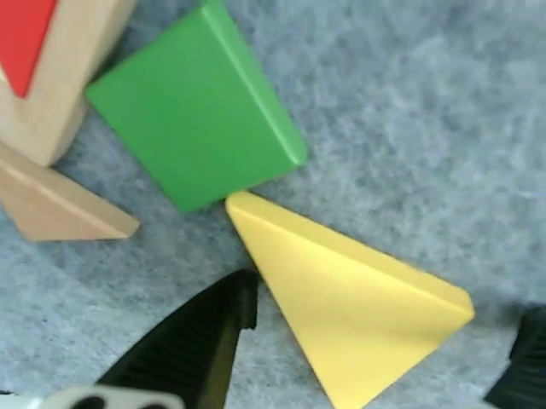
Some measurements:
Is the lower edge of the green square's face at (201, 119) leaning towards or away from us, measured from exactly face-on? away
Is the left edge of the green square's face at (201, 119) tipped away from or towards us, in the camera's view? away
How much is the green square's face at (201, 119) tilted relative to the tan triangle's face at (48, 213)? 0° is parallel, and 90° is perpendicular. 1°
